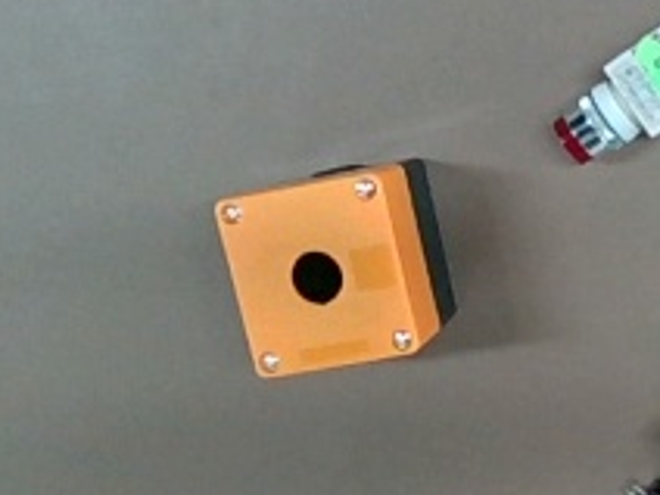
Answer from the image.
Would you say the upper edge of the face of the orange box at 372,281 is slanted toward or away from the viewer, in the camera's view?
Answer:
toward the viewer
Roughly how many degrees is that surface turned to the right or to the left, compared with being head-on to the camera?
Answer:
19° to the left
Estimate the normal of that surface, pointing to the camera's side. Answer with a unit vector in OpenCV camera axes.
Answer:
(-0.35, 0.17, -0.92)
